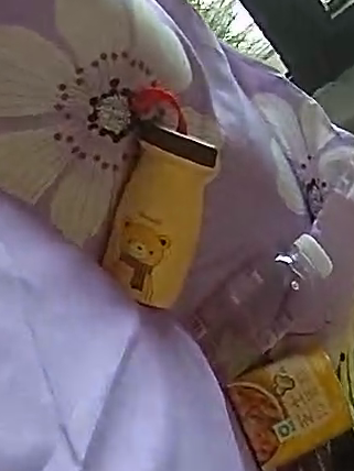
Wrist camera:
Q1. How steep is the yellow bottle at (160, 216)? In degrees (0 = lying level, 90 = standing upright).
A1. 56°.

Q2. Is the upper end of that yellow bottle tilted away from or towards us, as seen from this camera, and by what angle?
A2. 4° towards us.

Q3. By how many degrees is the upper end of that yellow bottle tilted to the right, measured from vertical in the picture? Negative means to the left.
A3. 15

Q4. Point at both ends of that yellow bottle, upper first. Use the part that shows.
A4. (180, 132) and (136, 300)

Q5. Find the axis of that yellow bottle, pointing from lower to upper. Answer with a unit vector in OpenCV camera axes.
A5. [0.33, -0.94, -0.09]

